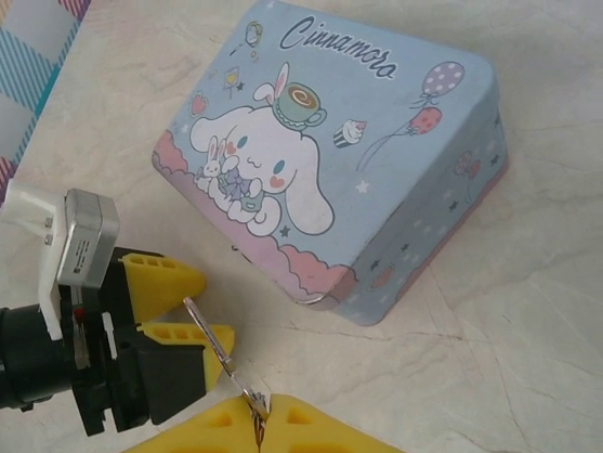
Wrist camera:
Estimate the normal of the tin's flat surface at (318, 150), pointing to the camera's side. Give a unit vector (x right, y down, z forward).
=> (-0.48, -0.35, -0.80)
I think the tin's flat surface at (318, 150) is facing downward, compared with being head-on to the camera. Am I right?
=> No
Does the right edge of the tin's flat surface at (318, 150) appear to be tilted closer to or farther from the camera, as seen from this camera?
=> Closer
